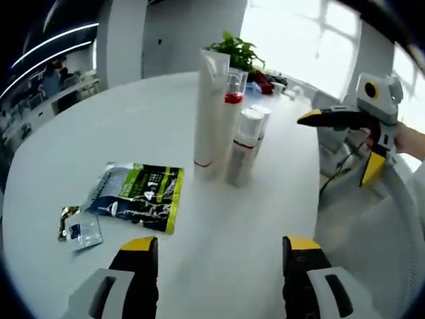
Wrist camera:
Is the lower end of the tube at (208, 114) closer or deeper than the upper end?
deeper

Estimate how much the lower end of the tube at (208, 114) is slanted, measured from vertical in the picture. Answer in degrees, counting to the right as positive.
-7

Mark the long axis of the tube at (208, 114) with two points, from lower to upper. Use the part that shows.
(201, 178) and (217, 51)

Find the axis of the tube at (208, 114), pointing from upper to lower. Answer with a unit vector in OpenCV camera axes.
x=-0.11, y=0.77, z=0.62

